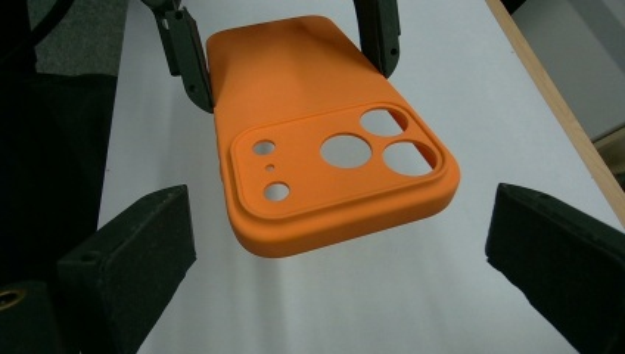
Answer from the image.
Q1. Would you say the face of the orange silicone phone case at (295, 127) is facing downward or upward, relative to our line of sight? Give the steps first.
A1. Normal (right, down, forward): x=-0.05, y=-0.69, z=-0.72
Result: Upward

